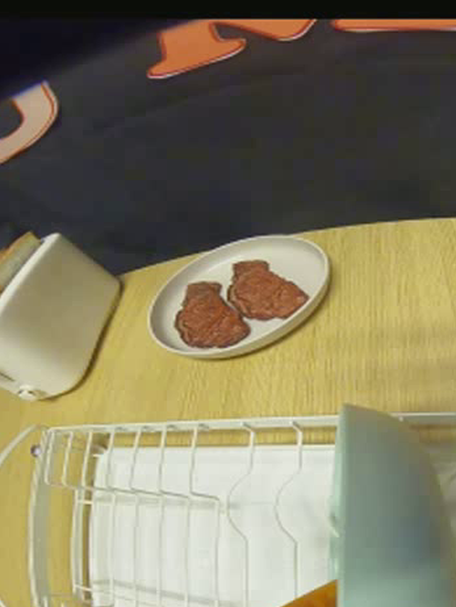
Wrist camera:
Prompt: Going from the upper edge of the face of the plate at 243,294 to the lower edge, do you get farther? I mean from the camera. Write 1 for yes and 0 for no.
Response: 0

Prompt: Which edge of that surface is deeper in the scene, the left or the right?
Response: left

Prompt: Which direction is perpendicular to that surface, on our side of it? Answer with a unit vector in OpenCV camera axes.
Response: (-0.47, -0.56, -0.68)

